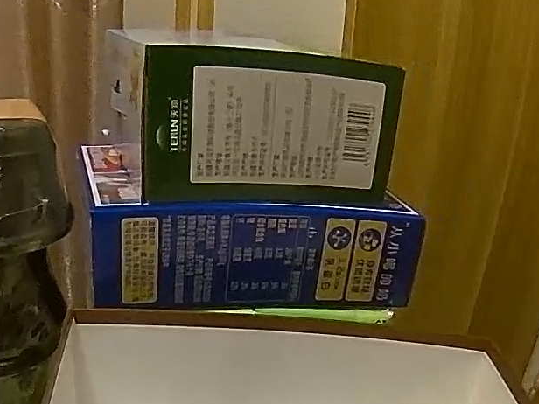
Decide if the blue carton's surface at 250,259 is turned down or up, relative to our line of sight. Down
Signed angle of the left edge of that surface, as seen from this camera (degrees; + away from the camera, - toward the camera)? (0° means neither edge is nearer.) -17
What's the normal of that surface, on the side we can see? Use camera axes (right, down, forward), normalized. (0.29, 0.31, -0.90)
